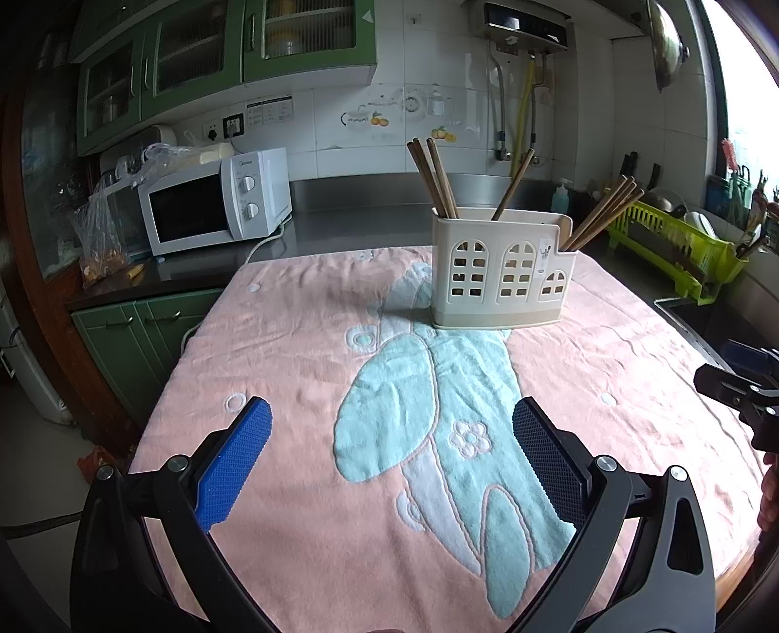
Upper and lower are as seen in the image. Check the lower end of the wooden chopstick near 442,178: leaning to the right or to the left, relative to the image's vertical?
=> right
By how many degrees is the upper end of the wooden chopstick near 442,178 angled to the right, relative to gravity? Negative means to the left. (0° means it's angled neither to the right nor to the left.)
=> -18
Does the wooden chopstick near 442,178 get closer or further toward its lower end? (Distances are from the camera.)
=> further
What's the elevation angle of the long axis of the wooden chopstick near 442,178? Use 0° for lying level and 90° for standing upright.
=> 64°
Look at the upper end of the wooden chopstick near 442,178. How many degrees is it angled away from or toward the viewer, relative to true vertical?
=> toward by 20°
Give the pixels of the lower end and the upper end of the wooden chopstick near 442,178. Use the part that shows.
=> 455,219 and 428,138
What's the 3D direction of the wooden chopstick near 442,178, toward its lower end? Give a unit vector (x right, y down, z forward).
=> [0.36, 0.58, 0.73]
